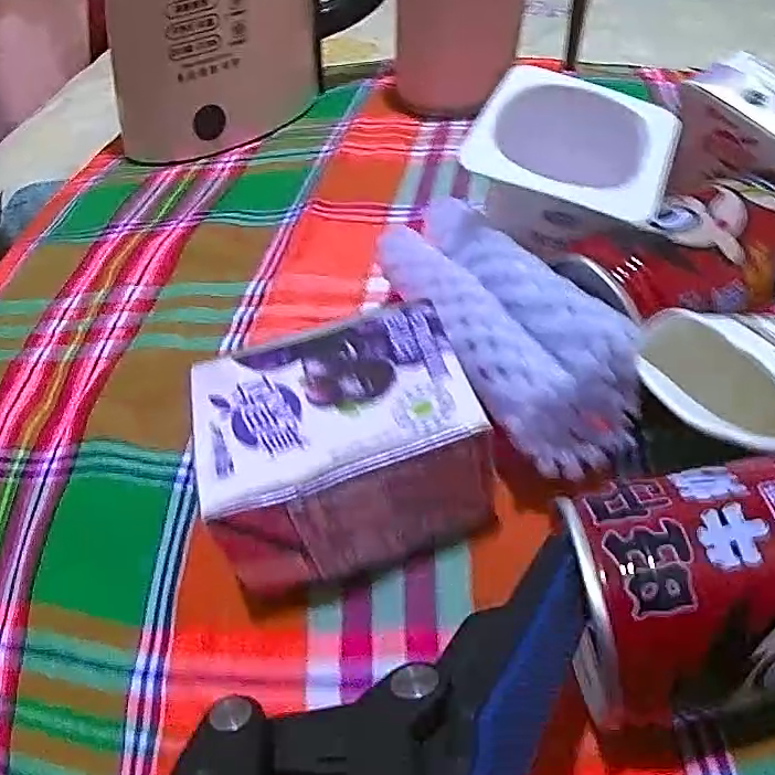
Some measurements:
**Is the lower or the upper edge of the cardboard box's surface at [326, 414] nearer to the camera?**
lower

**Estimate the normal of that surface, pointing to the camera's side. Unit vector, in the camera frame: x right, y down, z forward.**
[-0.17, -0.67, -0.72]

